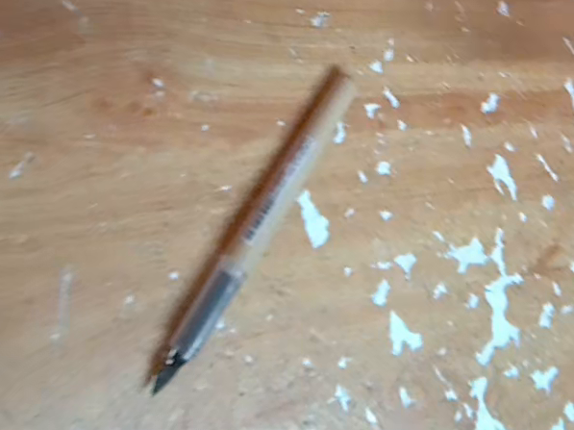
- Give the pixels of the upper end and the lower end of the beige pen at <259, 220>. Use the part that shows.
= <348, 74> and <156, 392>
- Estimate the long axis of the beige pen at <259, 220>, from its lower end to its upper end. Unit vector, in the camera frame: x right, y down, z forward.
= x=0.54, y=-0.81, z=0.24
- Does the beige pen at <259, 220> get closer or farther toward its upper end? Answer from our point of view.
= Farther
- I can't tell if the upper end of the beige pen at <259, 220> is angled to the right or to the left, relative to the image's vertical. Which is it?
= Right
